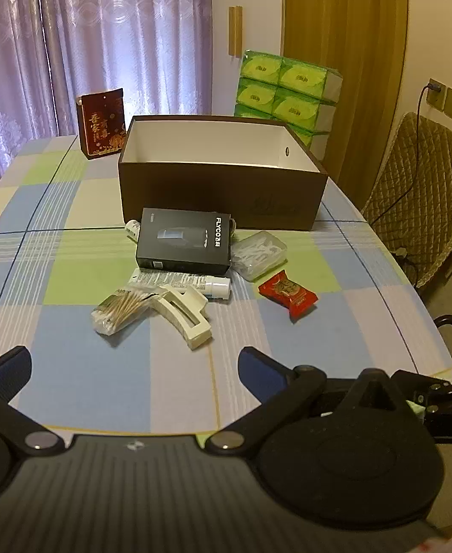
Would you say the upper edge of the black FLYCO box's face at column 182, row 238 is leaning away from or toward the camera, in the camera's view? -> away
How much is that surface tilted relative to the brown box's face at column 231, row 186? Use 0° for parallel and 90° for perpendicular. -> 63 degrees
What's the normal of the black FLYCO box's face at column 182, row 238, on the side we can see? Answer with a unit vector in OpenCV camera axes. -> (0.11, -0.29, -0.95)
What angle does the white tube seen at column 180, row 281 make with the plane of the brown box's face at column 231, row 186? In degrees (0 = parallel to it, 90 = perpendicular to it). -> 19 degrees
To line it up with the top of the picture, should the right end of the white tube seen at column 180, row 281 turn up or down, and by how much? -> turn it 8 degrees up
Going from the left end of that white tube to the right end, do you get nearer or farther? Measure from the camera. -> nearer
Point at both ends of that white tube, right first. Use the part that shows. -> column 230, row 288 and column 129, row 274
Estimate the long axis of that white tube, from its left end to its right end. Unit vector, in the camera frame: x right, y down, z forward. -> (0.97, 0.12, -0.21)
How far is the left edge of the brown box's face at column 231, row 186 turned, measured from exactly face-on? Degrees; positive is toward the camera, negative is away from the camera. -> 9
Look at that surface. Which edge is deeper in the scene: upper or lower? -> lower
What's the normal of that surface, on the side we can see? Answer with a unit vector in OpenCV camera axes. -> (0.10, 0.73, -0.68)
